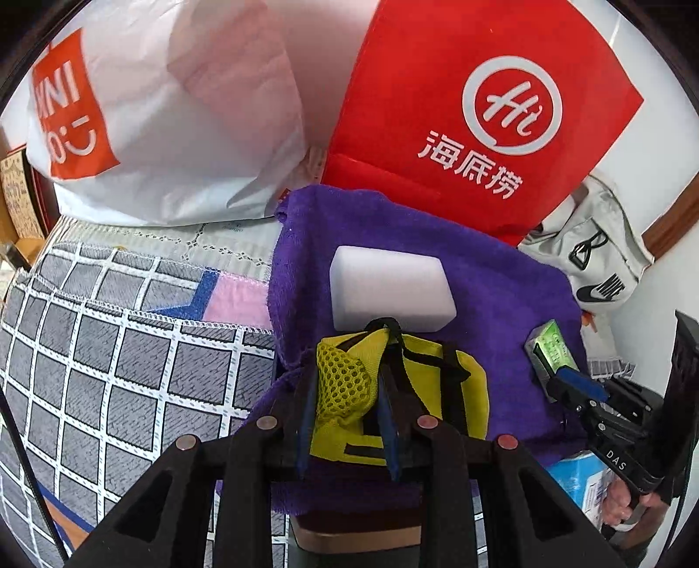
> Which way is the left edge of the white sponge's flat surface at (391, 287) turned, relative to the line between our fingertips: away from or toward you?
toward
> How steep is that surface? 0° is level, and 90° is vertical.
2°
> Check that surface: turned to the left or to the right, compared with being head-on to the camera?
right
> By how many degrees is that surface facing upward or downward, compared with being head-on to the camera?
32° up
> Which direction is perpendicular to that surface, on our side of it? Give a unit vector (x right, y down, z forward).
x=0.27, y=-0.50, z=-0.83
